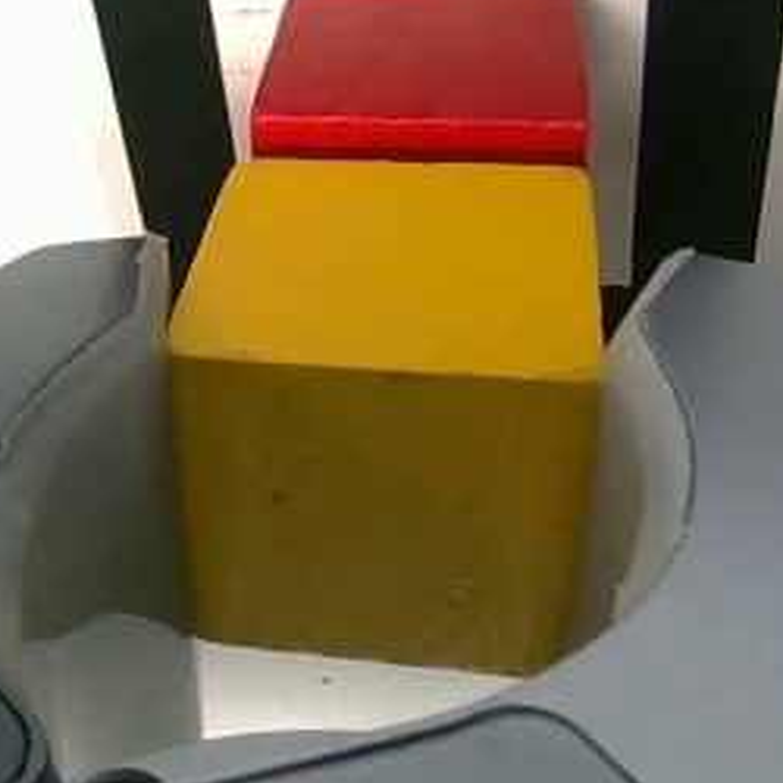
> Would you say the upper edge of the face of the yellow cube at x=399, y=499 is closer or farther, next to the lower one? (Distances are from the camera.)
Closer
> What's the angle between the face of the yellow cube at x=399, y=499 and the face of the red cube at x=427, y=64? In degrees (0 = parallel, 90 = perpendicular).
80°
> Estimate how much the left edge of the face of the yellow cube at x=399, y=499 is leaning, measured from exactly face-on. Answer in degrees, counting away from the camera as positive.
4
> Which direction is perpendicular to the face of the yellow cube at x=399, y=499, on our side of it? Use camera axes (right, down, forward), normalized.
(-0.06, 0.50, -0.86)
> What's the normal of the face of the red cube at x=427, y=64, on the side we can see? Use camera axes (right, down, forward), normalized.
(0.04, -0.76, -0.65)
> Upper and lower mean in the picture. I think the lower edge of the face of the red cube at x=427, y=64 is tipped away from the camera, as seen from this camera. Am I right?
No
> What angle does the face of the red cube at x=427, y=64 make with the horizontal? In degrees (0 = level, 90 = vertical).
90°
